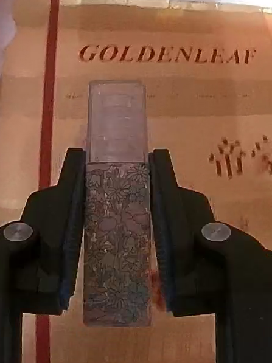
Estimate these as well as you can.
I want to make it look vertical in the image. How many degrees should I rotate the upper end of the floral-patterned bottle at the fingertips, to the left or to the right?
0°.
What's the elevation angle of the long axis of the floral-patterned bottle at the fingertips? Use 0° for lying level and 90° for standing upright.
3°.
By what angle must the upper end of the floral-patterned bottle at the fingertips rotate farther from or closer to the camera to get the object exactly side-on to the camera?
Turn it closer to the camera by 8°.
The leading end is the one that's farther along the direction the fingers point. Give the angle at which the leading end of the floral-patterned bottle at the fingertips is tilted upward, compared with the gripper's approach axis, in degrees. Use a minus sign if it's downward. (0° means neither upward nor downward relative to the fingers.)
45
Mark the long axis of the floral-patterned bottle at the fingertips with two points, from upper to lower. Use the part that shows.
118,81 and 119,327
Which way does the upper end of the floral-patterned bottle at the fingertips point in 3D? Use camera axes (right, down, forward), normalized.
[-0.02, -0.98, 0.19]
